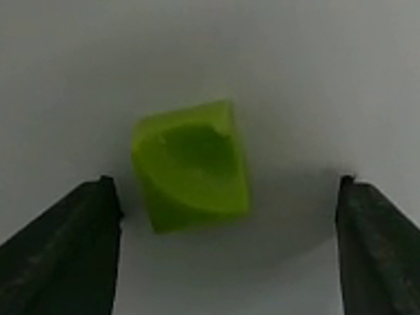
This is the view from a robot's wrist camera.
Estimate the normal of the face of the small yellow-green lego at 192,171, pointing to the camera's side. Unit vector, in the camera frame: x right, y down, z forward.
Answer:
[0.04, 0.12, -0.99]
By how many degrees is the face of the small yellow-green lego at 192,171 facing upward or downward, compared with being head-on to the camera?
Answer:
8° downward
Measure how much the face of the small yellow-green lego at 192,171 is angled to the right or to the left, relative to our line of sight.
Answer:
1° to the right
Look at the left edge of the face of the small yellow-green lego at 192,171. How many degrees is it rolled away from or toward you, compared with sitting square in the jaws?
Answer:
6° toward me
